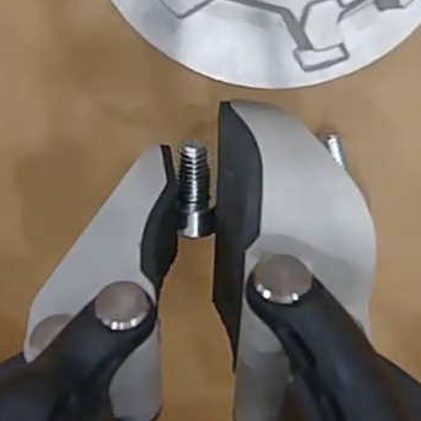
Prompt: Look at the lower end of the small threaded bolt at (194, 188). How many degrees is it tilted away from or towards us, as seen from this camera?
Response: Towards us by 6 deg.

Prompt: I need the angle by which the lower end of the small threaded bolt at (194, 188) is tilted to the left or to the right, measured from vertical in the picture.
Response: To the right by 3 deg.

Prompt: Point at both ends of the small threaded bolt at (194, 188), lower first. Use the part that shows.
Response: (196, 239) and (191, 139)

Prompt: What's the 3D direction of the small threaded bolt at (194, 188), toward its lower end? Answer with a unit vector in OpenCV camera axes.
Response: (0.06, 1.00, -0.06)

